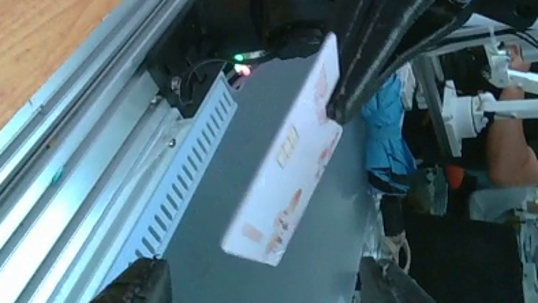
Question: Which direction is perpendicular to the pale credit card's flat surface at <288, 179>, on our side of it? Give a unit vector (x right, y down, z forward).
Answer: x=0.87, y=0.32, z=-0.39

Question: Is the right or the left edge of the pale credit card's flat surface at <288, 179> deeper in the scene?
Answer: right

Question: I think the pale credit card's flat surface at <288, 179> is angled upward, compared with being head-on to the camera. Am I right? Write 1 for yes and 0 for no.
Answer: 0

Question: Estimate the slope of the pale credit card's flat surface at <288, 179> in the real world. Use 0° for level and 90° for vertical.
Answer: 23 degrees

